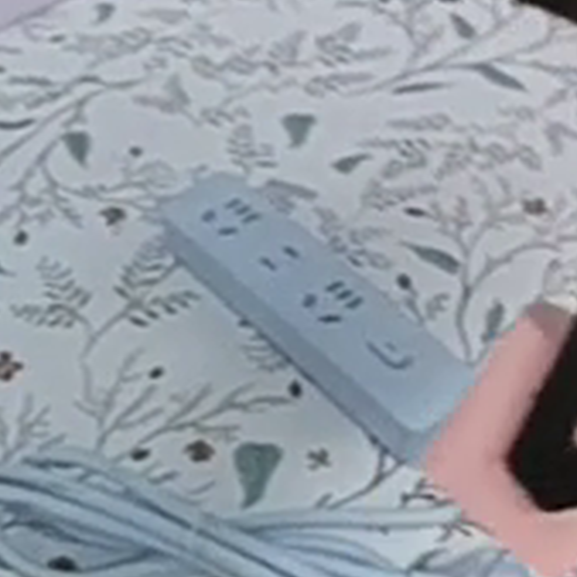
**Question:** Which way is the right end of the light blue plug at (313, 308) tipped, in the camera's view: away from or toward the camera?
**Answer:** Toward

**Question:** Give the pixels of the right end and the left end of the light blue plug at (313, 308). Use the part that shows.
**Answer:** (443, 432) and (180, 186)

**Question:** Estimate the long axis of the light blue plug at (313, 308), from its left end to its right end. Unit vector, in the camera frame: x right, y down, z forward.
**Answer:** x=0.62, y=0.58, z=-0.53

